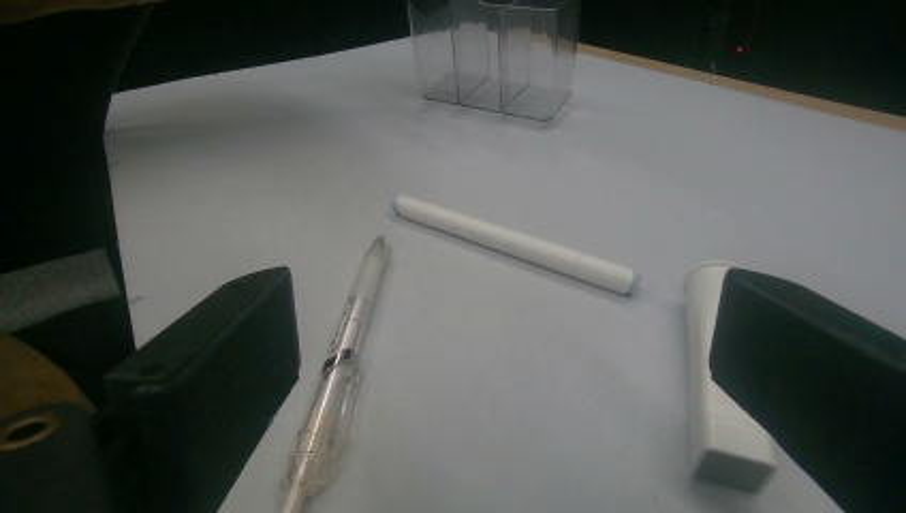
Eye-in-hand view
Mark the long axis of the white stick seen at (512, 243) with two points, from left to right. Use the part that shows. (393, 203) and (637, 285)
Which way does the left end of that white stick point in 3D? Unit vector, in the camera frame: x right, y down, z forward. (-0.83, -0.31, 0.46)
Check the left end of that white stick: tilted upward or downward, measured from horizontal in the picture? Up.
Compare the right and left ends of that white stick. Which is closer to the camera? Right.
